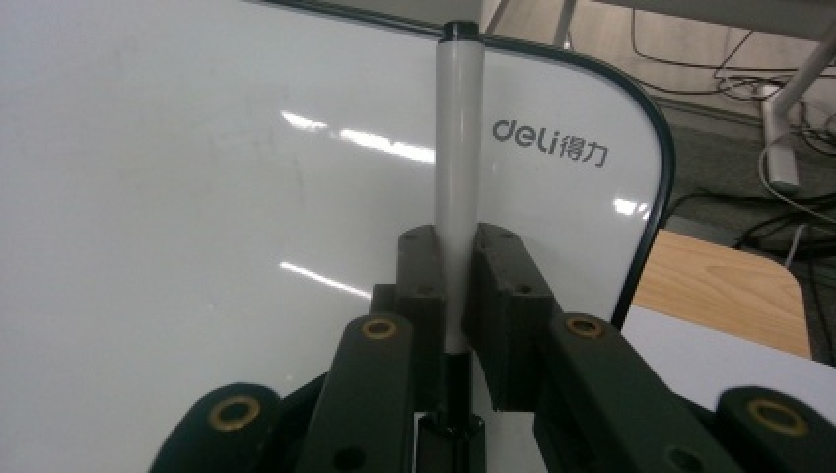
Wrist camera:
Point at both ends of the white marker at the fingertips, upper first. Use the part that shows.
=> x=459, y=22 and x=454, y=352
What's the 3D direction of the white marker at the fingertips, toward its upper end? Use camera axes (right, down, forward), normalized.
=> [-0.01, -0.96, -0.28]
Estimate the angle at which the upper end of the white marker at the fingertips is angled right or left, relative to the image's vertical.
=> Right by 1°.
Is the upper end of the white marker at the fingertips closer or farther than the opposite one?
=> Closer.
